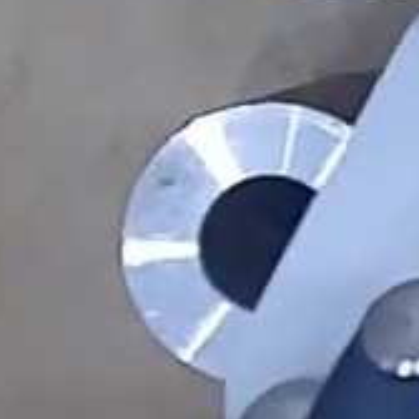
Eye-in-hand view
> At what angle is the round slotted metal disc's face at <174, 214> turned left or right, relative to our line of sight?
Left by 26°.
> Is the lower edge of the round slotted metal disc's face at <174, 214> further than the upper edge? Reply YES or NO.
YES
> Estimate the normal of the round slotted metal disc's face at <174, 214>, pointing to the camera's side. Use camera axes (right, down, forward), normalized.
(-0.41, 0.13, -0.90)
